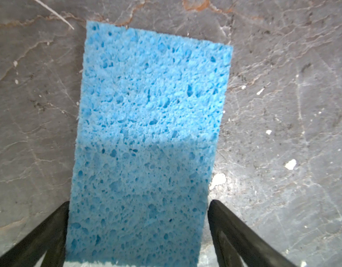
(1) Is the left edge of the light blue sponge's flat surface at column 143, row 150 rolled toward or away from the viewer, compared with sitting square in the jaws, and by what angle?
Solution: 3 deg toward the viewer
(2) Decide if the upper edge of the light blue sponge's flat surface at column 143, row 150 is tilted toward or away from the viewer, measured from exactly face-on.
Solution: toward the viewer
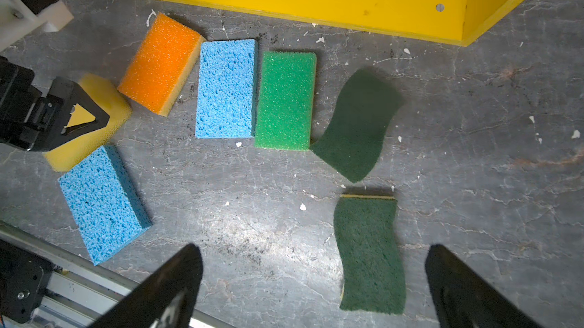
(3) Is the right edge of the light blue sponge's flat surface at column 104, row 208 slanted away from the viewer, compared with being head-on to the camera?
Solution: nope
